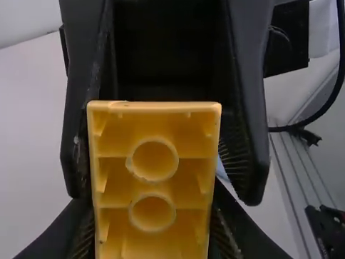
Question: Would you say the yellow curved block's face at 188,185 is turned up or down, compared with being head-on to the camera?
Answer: Down.

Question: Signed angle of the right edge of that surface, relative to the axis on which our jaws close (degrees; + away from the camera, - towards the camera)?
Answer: 1

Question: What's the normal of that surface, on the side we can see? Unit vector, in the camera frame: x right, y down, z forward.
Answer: x=0.09, y=0.34, z=-0.93

